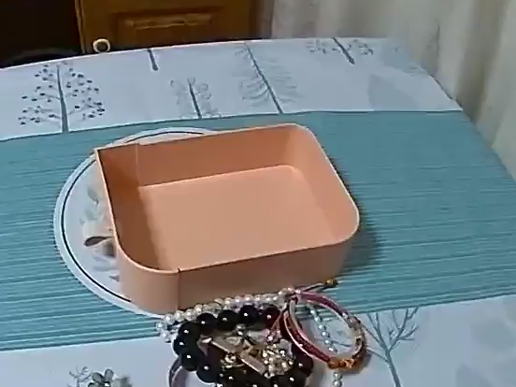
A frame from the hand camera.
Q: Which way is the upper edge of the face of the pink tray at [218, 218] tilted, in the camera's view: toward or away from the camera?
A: away from the camera
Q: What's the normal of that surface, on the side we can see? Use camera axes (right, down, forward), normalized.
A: (0.13, -0.70, -0.71)
